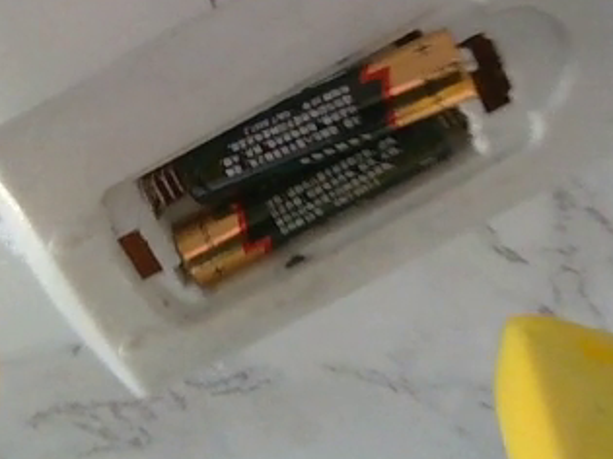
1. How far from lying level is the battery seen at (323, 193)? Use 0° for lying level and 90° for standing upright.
1 degree
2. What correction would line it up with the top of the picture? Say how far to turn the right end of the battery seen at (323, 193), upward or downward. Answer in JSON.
{"turn": "down", "degrees": 26}
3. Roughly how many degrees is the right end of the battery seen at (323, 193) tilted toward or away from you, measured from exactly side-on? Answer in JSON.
{"direction": "toward", "degrees": 1}
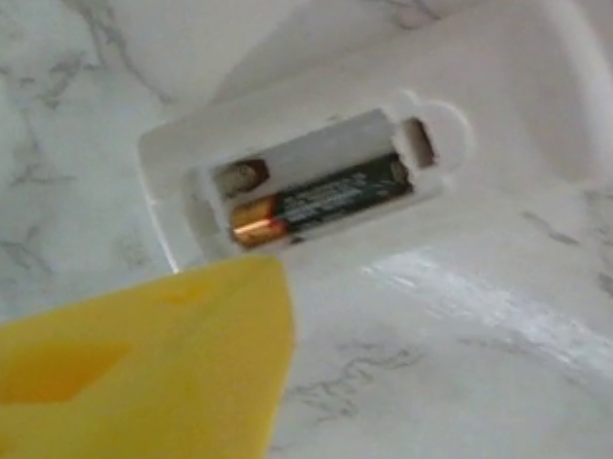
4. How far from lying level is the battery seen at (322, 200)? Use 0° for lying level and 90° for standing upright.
2 degrees
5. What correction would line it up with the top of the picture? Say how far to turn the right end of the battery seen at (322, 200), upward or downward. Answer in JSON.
{"turn": "down", "degrees": 20}
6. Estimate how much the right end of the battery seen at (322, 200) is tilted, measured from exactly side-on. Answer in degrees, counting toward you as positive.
27
